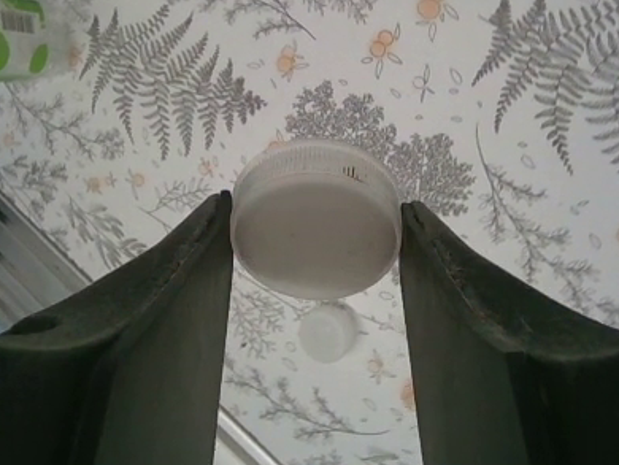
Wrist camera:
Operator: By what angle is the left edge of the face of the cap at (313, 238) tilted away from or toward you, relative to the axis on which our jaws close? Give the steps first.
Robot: Normal (right, down, forward): x=-0.02, y=0.65, z=-0.76
Line between the fingertips: x=1.00, y=0.01, z=-0.03
Result: 0 degrees
